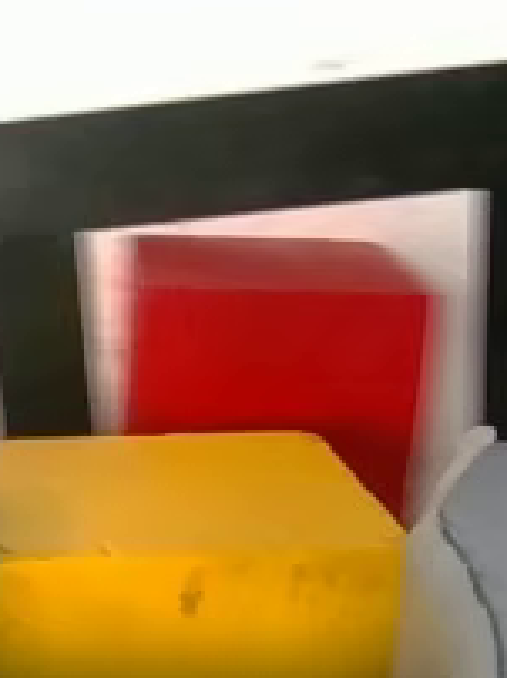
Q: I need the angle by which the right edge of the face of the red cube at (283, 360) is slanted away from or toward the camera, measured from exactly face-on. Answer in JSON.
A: {"direction": "away", "degrees": 7}
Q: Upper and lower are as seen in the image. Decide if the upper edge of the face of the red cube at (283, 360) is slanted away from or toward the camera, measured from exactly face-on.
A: Toward.
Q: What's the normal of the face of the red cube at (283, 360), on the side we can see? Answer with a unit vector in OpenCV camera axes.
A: x=0.10, y=0.17, z=-0.98
